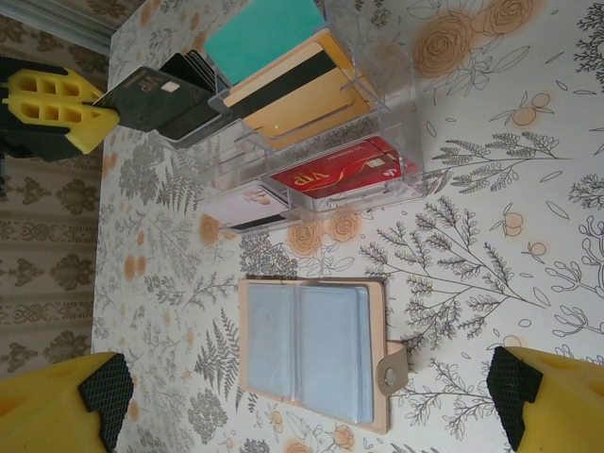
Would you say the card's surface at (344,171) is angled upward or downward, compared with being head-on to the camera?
downward
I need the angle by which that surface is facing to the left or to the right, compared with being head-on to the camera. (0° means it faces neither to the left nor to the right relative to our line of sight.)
2 deg to the left
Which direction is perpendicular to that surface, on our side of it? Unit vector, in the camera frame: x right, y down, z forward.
[-0.06, 0.95, -0.32]
